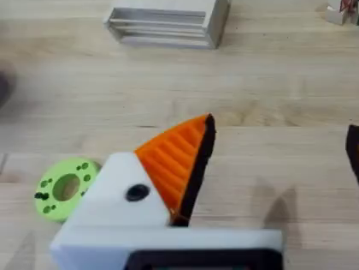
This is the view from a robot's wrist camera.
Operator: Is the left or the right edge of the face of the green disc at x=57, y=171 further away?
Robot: the left edge
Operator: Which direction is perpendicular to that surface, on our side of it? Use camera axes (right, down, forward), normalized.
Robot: x=-0.33, y=-0.39, z=-0.86
